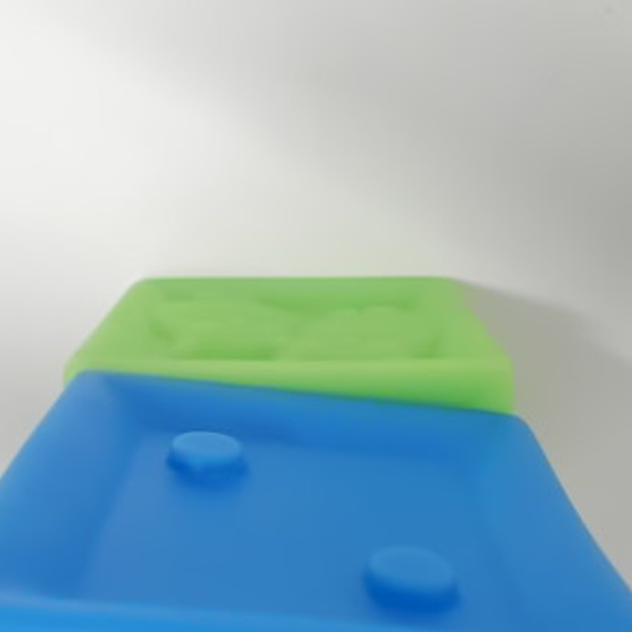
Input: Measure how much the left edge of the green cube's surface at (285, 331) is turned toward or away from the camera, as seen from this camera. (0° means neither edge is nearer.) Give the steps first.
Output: Normal (right, down, forward): x=0.03, y=-0.97, z=-0.25
Result: toward by 5°
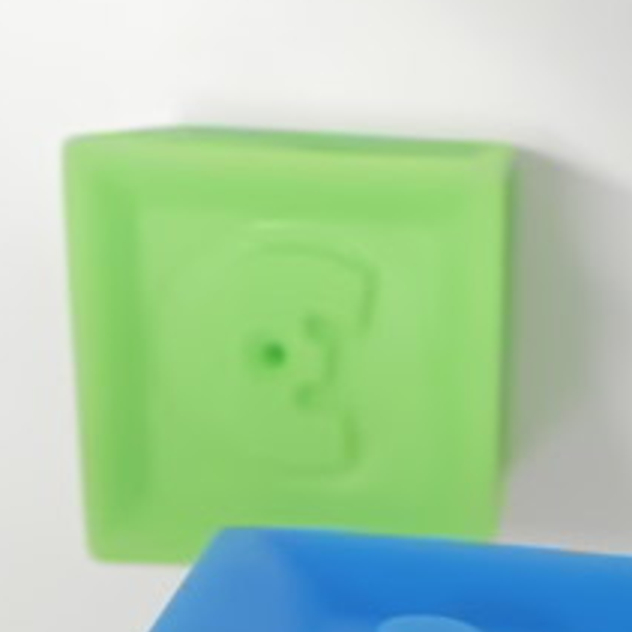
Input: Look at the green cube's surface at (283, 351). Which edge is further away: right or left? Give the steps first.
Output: Normal (right, down, forward): x=-0.19, y=0.16, z=-0.97
Result: left
